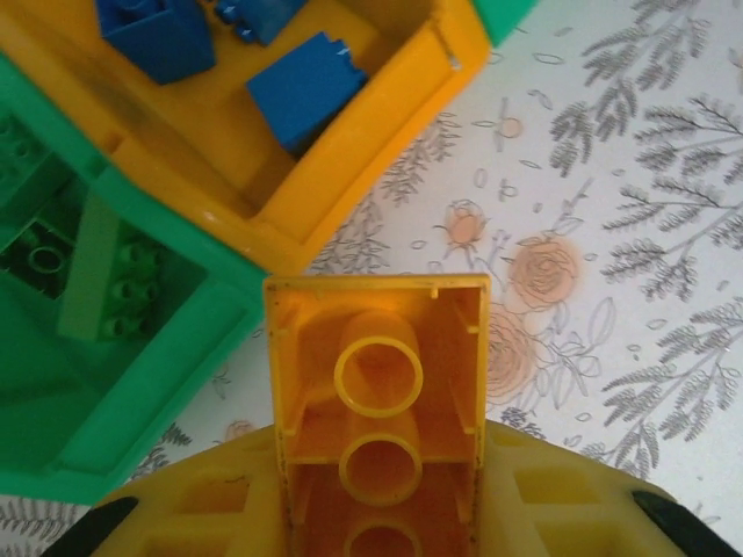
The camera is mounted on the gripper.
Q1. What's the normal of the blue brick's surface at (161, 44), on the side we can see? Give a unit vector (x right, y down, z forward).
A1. [0.24, 0.96, -0.12]

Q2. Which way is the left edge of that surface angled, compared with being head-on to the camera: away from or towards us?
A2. Towards

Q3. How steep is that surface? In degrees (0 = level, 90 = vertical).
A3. 90 degrees

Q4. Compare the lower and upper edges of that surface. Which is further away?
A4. The lower edge

